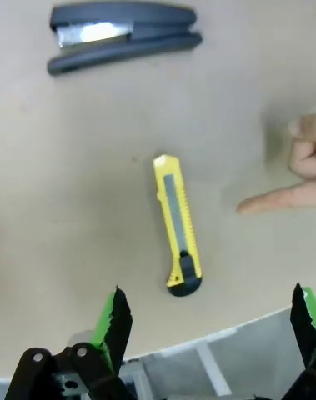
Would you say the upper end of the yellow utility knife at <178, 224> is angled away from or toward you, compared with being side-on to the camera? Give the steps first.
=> Ends: upper <167, 154>; lower <191, 295>
Axis, lower to upper (right, down, forward): x=-0.17, y=-0.95, z=-0.26
Result: toward me
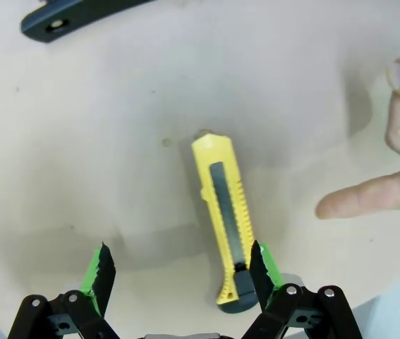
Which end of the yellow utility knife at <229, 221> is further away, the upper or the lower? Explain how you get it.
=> Ends: lower <243, 311>; upper <211, 132>
Axis, upper to lower (right, down, forward): x=0.21, y=0.94, z=0.27
Result: the lower end
